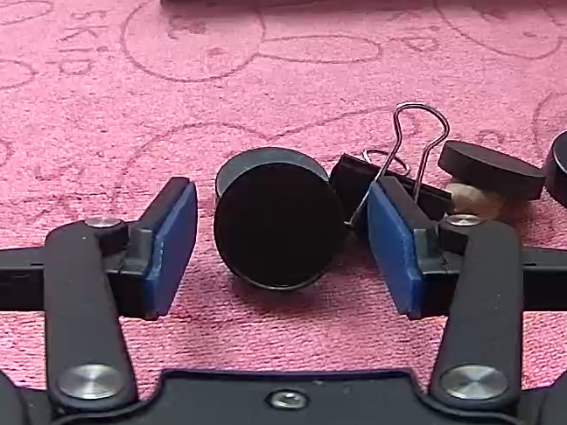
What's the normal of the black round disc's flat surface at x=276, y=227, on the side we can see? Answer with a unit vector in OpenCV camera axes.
[0.06, 0.38, -0.92]
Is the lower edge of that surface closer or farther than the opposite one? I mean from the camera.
Farther.
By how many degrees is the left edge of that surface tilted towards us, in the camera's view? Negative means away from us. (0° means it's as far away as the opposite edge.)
3
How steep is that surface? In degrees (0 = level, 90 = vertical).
67°.
